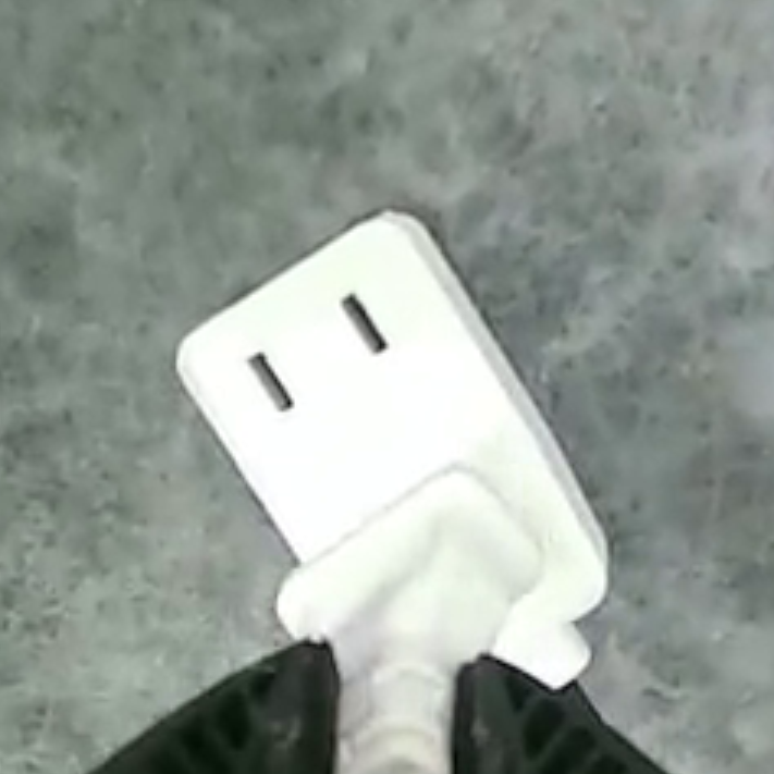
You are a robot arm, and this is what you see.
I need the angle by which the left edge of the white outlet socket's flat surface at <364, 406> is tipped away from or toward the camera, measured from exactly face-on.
7° away
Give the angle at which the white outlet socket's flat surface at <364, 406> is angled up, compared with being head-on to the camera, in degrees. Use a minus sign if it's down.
-8
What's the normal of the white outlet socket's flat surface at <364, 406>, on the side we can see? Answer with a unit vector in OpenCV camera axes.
(-0.11, 0.12, -0.99)
